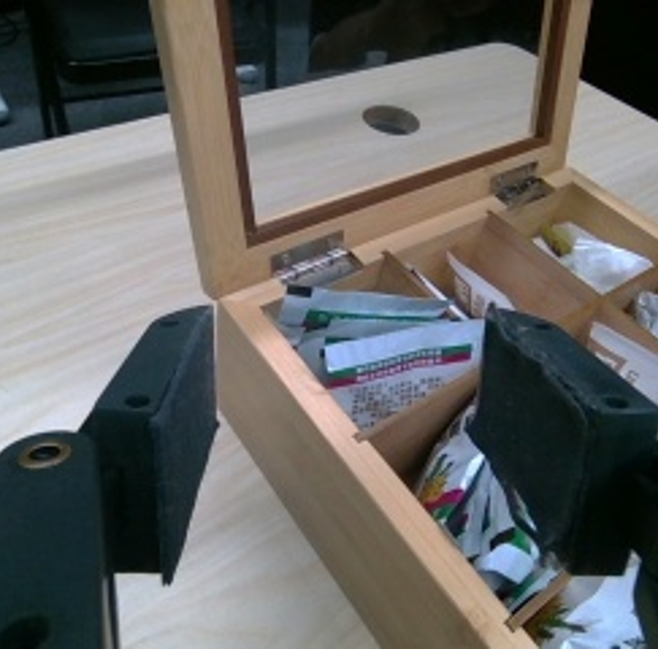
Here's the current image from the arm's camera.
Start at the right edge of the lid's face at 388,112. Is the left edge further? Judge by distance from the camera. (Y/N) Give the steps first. Normal (right, down, forward): [0.59, 0.29, -0.76]
Result: N
